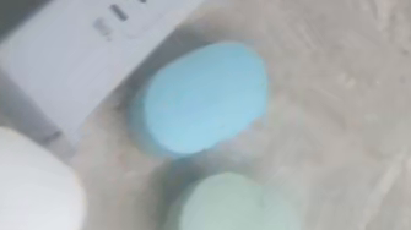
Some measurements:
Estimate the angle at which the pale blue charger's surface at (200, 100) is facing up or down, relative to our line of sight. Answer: 9 deg up
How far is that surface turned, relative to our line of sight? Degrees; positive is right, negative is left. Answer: 22
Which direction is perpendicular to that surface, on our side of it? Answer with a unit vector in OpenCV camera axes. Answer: (0.37, -0.13, -0.92)
